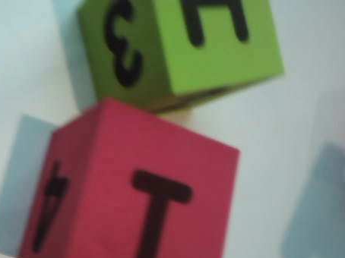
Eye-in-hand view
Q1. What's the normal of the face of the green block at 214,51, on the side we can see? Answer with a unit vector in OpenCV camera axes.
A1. [0.58, -0.20, -0.79]

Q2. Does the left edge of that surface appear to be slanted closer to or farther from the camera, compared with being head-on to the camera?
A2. Closer to the camera

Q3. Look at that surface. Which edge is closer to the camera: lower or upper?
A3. The lower edge

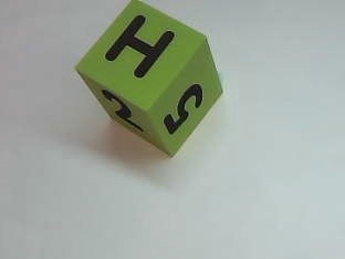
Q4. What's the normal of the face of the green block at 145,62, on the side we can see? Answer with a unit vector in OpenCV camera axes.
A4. [-0.25, -0.49, -0.83]

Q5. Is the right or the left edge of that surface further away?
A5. The left edge

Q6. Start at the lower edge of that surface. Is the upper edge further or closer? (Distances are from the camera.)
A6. Further

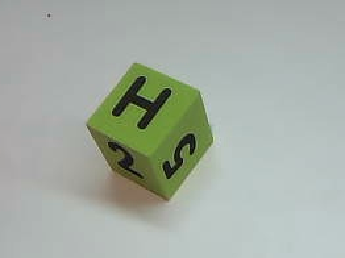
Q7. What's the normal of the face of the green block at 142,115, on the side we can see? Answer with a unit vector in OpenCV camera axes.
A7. [-0.22, -0.59, -0.78]

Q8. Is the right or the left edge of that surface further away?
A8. The left edge

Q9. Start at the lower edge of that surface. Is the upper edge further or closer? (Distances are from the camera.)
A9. Further

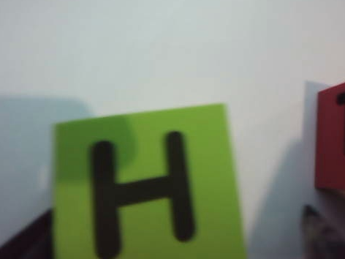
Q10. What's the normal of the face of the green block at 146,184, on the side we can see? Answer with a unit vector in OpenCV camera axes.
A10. [0.12, -0.14, -0.98]

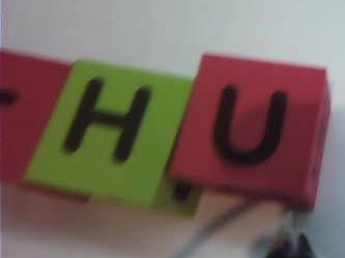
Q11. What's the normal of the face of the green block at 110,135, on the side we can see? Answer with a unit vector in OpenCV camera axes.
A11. [-0.34, -0.26, -0.90]

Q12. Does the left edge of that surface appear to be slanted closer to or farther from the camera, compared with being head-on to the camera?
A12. Farther from the camera

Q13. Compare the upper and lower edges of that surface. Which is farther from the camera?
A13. The upper edge

